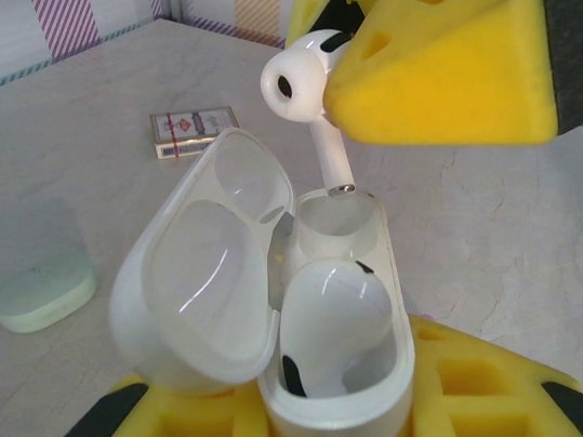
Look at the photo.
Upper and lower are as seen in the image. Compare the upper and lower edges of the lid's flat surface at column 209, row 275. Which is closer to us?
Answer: Lower.
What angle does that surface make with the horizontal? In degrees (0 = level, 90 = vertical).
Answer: 42 degrees.
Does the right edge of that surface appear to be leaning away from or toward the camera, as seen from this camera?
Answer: Away.
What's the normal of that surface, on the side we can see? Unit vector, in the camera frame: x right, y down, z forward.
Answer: (0.68, -0.62, -0.40)
